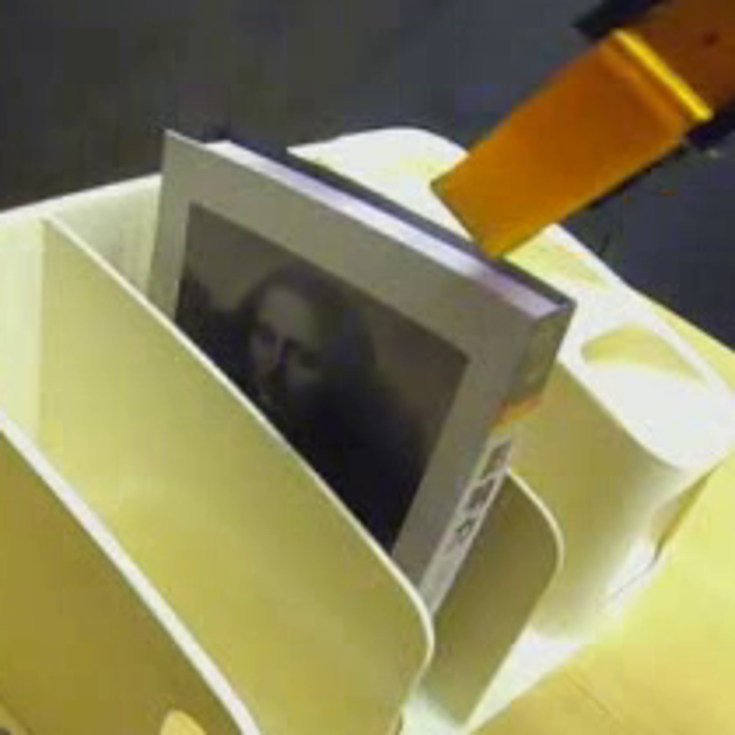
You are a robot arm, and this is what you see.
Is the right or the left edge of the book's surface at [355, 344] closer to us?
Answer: the right edge
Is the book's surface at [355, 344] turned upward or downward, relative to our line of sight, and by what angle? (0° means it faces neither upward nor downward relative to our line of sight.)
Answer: 15 deg downward
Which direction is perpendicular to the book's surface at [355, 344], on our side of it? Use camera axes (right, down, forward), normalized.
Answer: (-0.62, 0.21, -0.76)
